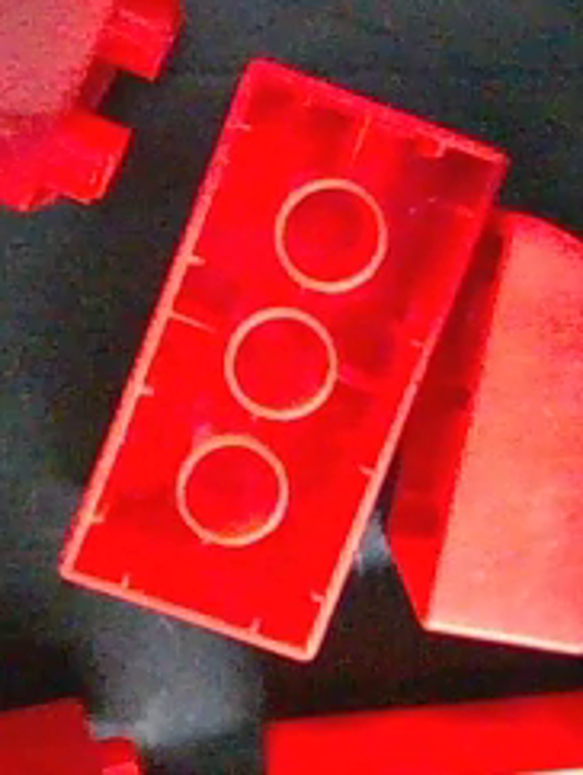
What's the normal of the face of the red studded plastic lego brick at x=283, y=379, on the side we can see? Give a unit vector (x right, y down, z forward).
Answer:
[0.01, 0.20, -0.98]
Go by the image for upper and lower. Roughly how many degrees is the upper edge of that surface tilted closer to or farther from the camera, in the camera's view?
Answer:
closer by 11°
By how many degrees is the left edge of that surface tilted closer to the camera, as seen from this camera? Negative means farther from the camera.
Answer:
0
